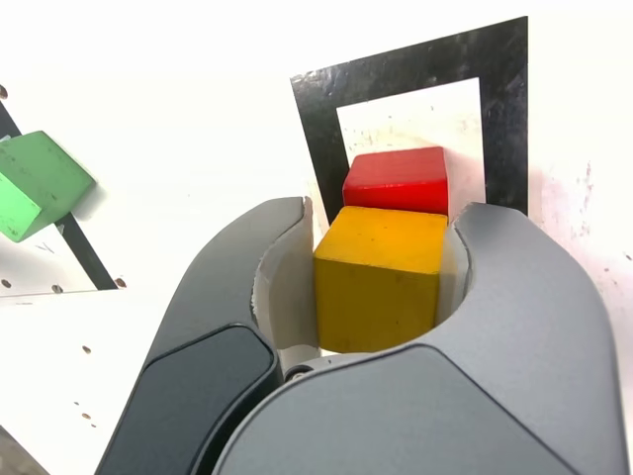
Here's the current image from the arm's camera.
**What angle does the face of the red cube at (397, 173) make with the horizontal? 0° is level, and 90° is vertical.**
90°

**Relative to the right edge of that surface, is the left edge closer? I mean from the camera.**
no

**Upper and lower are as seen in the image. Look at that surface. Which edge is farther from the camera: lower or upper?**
the upper edge

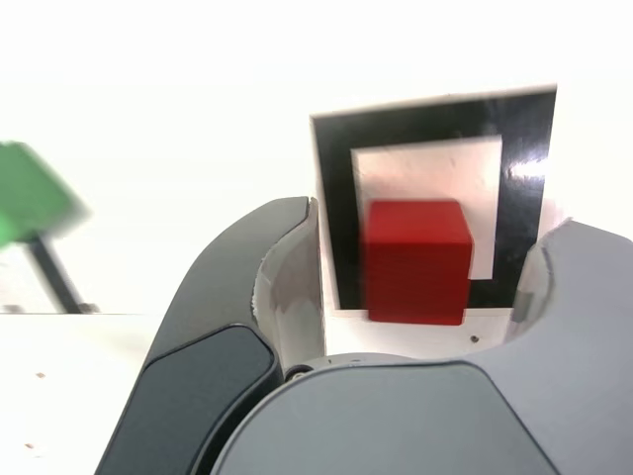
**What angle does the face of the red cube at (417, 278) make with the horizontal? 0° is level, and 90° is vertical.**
2°

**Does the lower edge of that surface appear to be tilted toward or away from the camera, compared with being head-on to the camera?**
away from the camera

